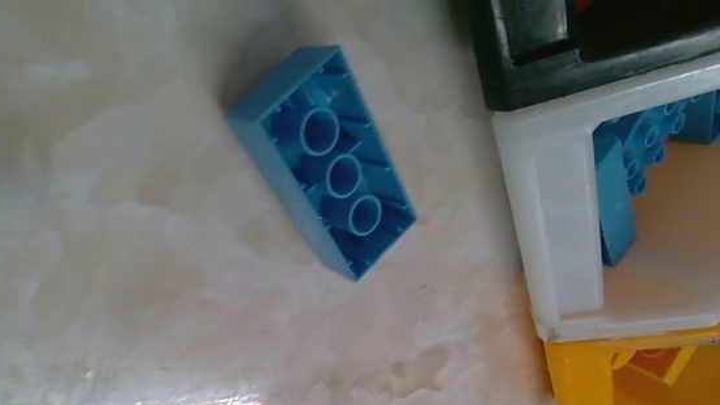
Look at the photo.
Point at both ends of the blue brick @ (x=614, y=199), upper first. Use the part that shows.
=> (x=606, y=132) and (x=622, y=264)
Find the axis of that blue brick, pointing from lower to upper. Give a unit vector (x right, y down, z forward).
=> (-0.42, -0.72, -0.55)
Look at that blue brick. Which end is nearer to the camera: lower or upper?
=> upper
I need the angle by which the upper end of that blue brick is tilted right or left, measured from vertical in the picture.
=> 7° left
